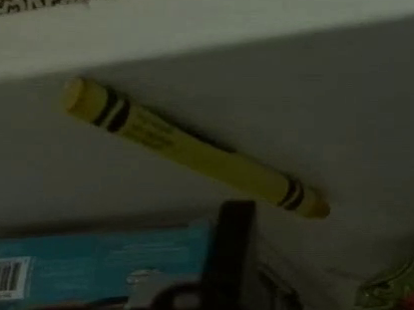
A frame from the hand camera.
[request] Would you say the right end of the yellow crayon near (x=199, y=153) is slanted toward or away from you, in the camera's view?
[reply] Away.
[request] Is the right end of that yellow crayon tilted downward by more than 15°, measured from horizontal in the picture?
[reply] Yes.
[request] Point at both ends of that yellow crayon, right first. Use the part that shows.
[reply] (x=328, y=214) and (x=64, y=90)
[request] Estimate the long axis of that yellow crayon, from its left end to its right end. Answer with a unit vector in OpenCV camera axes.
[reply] (0.75, 0.36, 0.55)
